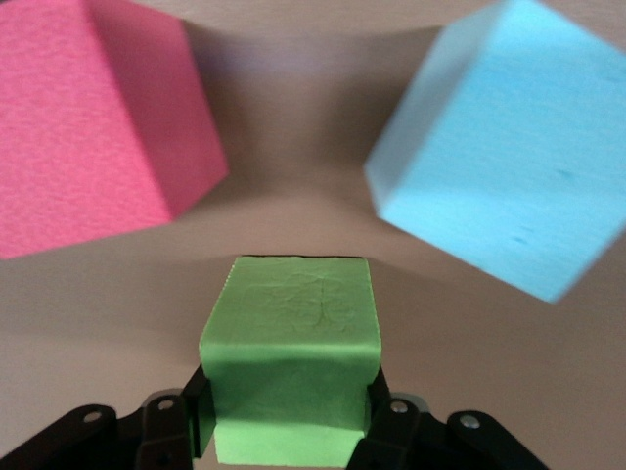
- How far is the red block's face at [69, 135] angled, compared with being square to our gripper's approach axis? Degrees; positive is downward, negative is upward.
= 19
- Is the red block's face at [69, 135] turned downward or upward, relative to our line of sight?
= Down
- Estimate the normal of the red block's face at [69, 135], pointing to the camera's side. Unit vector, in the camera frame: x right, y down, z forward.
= [-0.06, 0.39, -0.92]
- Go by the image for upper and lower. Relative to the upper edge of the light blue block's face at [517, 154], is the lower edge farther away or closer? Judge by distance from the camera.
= Farther away
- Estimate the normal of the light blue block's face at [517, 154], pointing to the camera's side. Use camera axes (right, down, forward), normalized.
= [-0.07, 0.39, -0.92]
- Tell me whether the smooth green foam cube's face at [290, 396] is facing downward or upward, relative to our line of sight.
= Down
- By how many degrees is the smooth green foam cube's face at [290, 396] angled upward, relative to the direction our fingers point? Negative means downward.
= -18
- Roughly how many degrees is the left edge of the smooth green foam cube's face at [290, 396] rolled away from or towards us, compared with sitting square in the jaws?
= Away by 1 degree
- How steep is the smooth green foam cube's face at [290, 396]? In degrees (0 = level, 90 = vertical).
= 2 degrees
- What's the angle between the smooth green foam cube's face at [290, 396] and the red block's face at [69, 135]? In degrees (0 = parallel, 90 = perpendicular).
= 2 degrees
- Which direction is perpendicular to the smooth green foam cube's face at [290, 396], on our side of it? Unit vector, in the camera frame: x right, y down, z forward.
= [-0.03, 0.38, -0.92]
